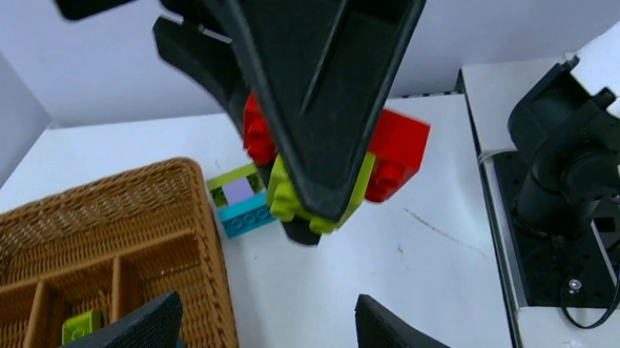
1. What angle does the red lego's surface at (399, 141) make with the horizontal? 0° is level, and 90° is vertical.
31°.
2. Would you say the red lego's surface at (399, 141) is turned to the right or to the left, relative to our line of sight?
Right.
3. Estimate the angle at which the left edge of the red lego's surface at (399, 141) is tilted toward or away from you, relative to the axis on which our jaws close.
Toward by 3°.
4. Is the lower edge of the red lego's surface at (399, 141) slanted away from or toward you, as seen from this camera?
Toward.
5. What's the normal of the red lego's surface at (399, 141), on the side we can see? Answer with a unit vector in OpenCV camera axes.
[0.11, -0.34, -0.94]
